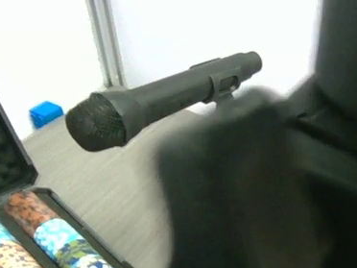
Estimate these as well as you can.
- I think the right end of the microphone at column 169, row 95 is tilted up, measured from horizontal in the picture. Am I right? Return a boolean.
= True
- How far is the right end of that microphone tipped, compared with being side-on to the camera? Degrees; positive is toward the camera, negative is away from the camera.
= -41
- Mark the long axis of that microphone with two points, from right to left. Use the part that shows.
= column 260, row 58 and column 71, row 135
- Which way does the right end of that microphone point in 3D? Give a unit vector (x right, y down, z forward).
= (0.70, -0.38, 0.60)
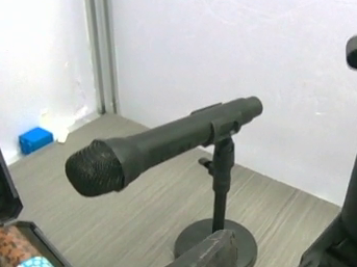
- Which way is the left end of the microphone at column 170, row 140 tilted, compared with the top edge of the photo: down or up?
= Down
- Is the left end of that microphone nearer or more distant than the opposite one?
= Nearer
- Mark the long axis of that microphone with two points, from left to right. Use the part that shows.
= column 70, row 182 and column 261, row 103
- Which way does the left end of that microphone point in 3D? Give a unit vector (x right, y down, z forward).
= (-0.71, 0.30, -0.64)
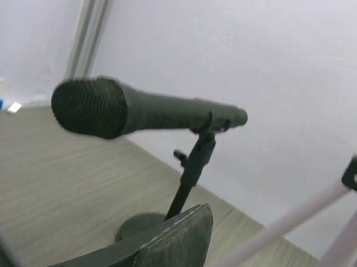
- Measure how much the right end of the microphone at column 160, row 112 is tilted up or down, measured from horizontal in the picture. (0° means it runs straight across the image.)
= 4° down
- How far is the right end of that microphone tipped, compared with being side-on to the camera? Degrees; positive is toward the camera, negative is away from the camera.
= -51
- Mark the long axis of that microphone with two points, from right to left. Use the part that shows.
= column 246, row 119 and column 51, row 104
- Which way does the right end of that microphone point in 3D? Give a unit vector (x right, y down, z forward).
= (0.65, -0.02, 0.76)
